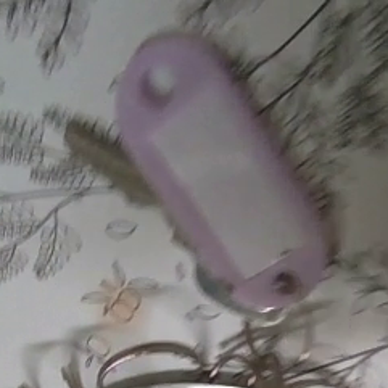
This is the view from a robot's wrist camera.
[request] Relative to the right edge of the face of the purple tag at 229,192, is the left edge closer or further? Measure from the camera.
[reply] further
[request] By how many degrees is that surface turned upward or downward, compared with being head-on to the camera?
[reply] 14° downward
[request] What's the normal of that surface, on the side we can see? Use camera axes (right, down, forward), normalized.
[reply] [-0.49, 0.22, -0.84]
